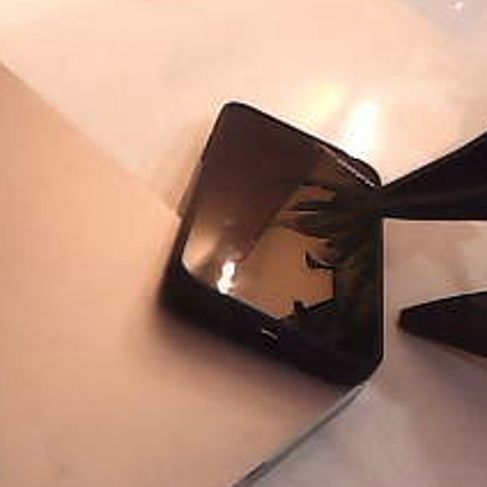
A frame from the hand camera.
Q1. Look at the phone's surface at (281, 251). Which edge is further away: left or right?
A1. The right edge.

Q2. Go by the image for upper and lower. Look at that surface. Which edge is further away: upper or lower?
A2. The upper edge.

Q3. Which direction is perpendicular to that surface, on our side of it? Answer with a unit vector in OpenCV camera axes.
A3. x=0.38, y=-0.76, z=-0.53

